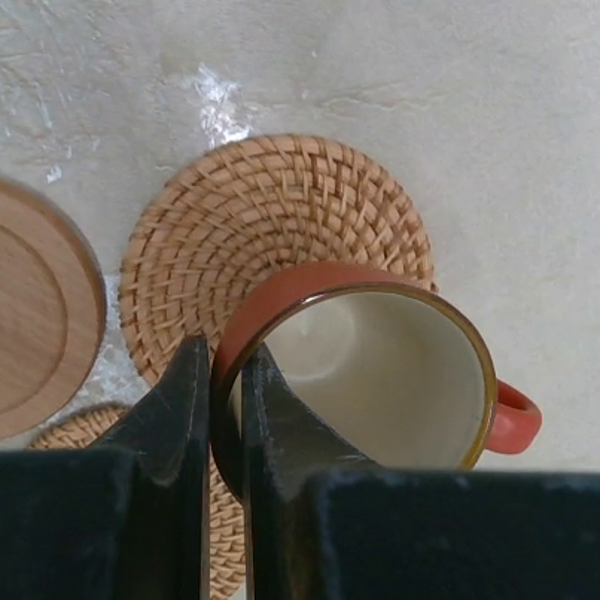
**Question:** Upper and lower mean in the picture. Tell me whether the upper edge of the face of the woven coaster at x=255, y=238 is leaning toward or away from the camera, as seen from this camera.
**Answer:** Toward.

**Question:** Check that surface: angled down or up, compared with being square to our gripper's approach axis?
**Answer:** Up.

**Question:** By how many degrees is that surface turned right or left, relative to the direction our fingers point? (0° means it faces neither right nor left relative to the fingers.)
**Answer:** Right by 8°.

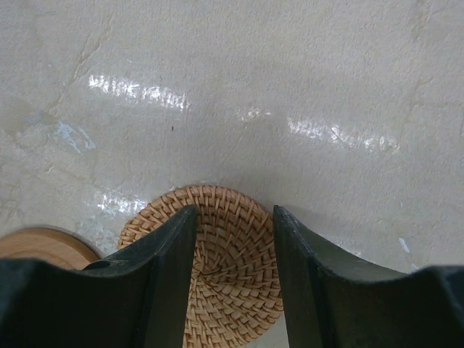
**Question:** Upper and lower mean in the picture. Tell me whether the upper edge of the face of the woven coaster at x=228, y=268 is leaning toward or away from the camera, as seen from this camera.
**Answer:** Toward.

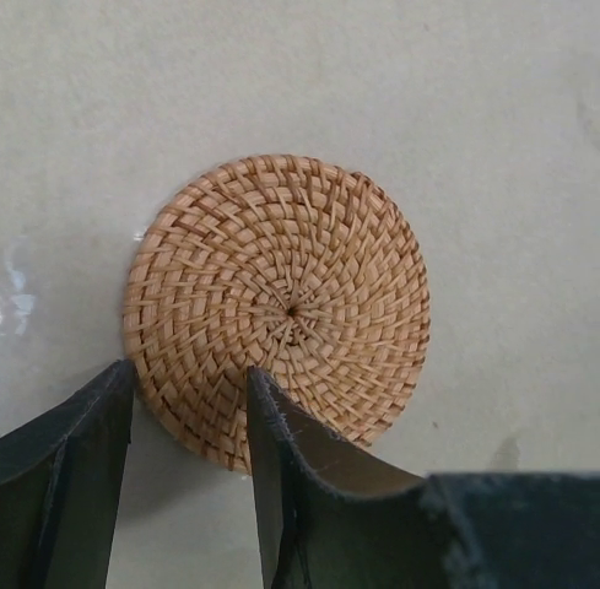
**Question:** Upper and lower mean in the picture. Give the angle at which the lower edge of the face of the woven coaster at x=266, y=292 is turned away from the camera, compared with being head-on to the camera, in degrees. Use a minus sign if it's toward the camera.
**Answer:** 3

